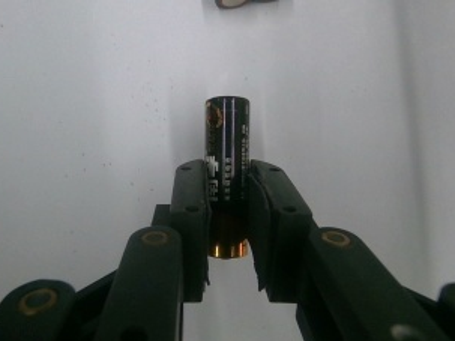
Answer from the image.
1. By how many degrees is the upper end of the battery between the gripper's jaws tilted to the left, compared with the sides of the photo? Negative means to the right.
1
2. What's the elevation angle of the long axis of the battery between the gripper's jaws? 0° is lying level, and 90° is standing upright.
1 deg
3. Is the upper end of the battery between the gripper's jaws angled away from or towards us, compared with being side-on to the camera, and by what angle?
Towards by 5 deg
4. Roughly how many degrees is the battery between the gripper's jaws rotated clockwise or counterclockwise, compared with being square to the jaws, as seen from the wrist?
CCW by 2 deg
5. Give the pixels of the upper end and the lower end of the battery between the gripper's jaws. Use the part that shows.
[226, 96] and [229, 257]
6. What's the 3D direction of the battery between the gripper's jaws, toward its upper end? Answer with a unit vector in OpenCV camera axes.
[-0.02, -1.00, -0.06]
